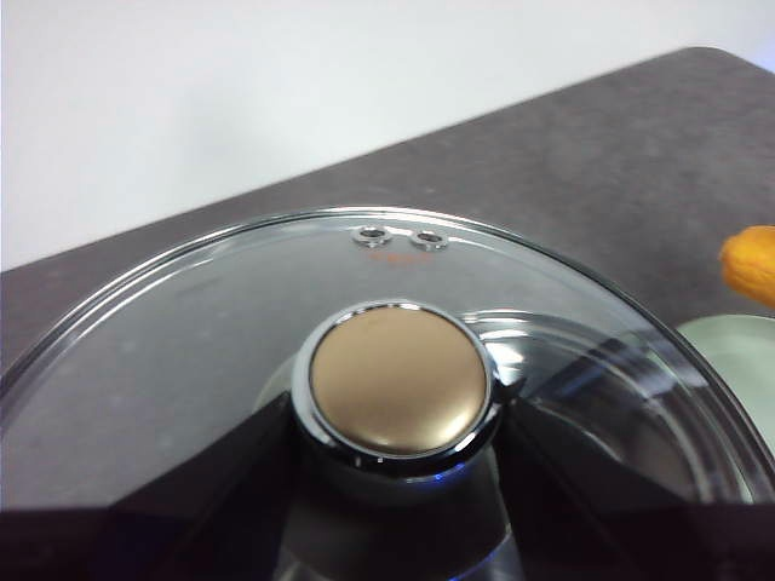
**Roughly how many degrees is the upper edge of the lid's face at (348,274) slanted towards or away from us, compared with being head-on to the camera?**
41 degrees away from us

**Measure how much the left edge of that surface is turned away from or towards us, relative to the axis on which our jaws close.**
4 degrees towards us

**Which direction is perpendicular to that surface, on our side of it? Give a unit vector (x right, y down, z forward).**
(0.04, -0.64, -0.77)

